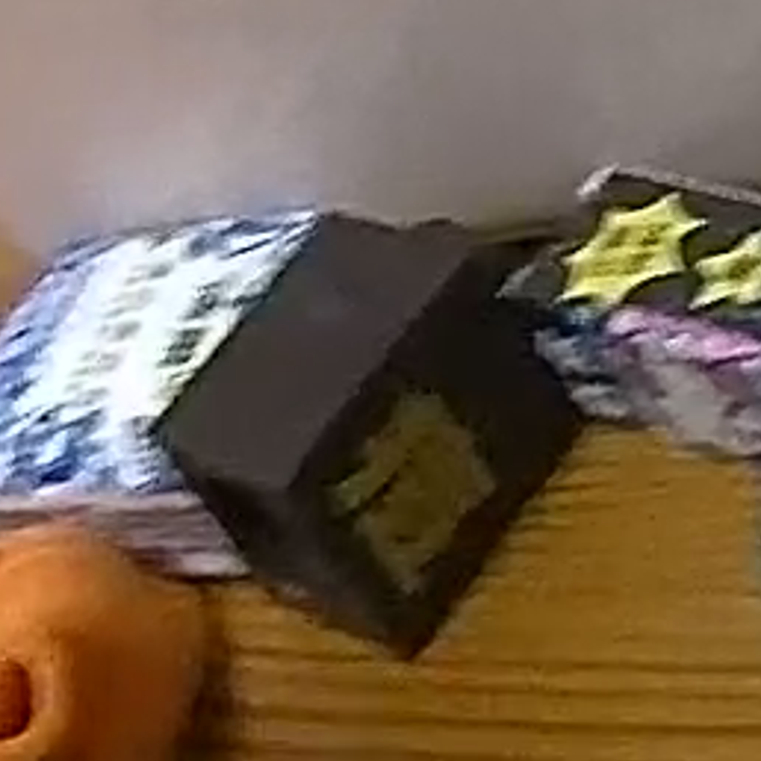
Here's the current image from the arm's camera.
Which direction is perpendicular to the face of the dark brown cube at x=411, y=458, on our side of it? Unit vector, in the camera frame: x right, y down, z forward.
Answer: (0.60, 0.16, -0.78)
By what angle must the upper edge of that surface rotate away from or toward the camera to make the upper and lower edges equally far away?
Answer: Turn it away from the camera by 13°.
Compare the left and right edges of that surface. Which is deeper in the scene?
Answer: Right.
